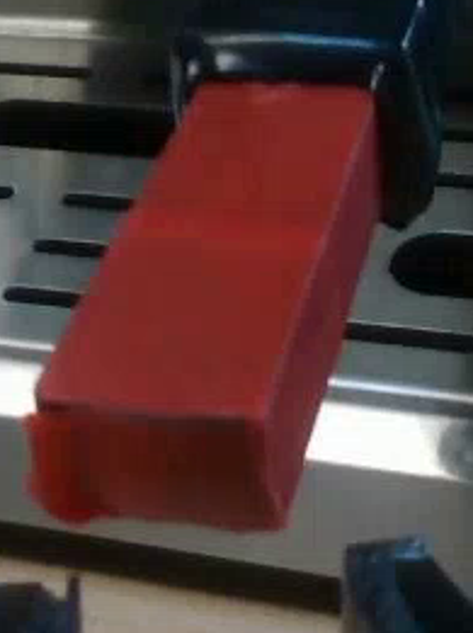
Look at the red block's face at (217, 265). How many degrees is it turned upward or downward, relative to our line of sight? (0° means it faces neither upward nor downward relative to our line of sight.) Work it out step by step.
Normal (right, down, forward): x=-0.14, y=-0.72, z=-0.68
Result: Upward by 49 deg
